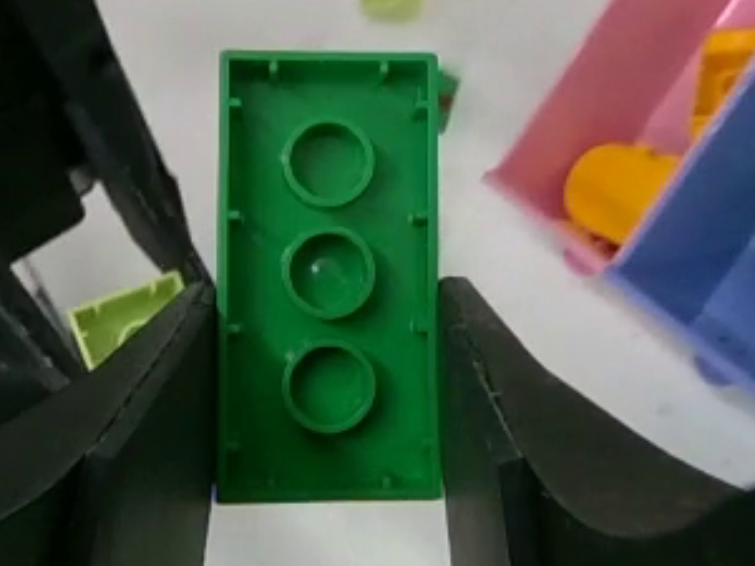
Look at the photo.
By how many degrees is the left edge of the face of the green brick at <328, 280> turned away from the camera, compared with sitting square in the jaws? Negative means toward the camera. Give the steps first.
Normal (right, down, forward): (0.05, -0.09, -1.00)
Line between the fingertips: (1.00, -0.01, 0.00)
Result: -3
